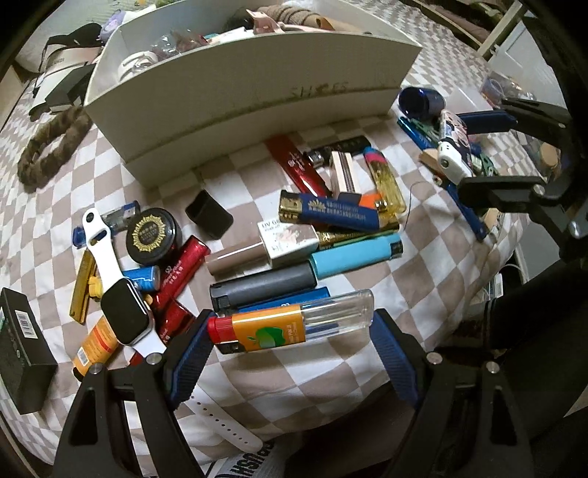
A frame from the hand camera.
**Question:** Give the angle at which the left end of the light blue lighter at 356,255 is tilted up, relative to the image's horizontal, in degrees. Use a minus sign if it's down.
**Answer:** -18

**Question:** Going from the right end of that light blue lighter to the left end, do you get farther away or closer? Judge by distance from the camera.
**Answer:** closer

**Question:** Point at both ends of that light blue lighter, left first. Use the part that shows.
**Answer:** 312,270 and 401,240

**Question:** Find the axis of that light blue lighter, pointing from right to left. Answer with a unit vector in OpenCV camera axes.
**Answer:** (-0.94, 0.26, -0.21)

